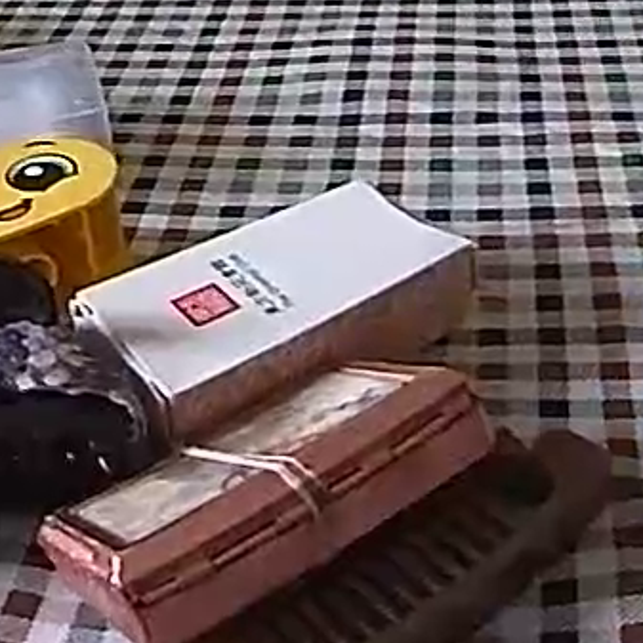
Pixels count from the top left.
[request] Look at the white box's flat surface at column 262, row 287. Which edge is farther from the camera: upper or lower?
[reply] Upper
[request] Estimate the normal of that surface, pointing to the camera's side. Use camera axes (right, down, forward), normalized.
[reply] x=-0.06, y=-0.76, z=-0.65
